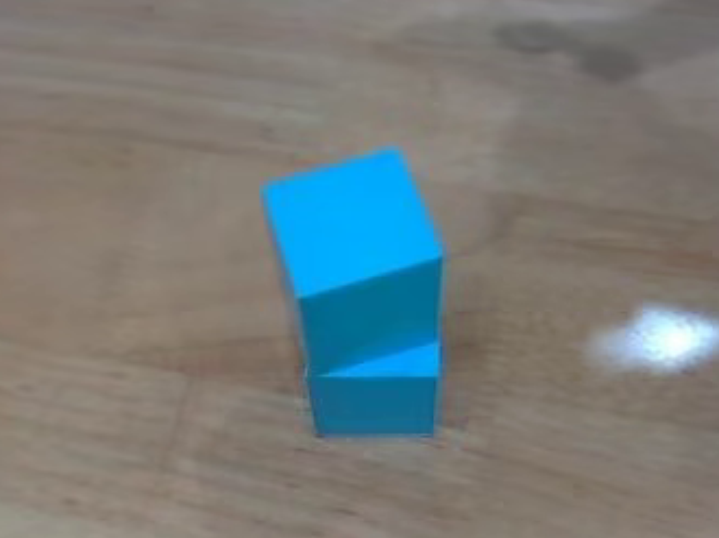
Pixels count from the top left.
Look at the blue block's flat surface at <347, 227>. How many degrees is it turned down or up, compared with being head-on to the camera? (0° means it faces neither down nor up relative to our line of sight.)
39 deg up
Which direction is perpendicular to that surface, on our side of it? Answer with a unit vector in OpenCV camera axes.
[-0.06, -0.59, -0.80]
